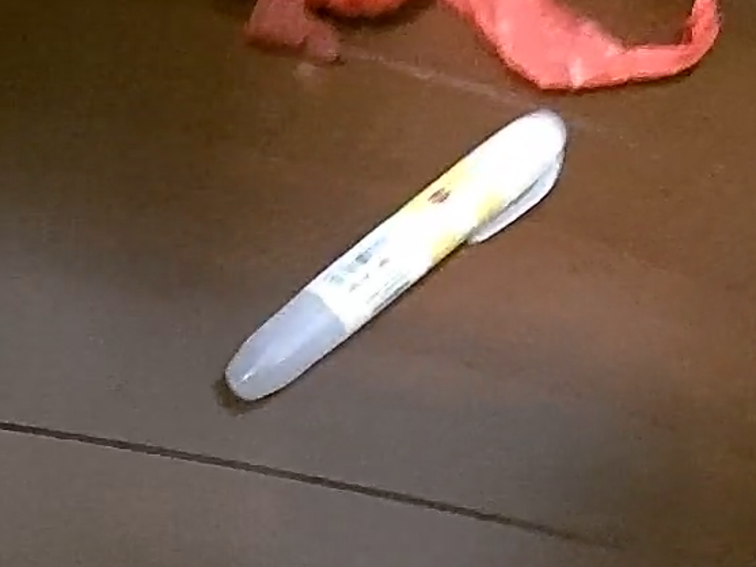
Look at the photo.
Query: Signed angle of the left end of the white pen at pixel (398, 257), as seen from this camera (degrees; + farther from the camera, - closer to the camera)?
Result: -31
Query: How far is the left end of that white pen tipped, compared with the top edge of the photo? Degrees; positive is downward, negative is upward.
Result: 38
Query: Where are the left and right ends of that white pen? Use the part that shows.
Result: (228, 393) and (567, 125)
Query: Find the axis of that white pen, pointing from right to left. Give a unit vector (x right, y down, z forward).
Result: [-0.69, 0.56, -0.47]
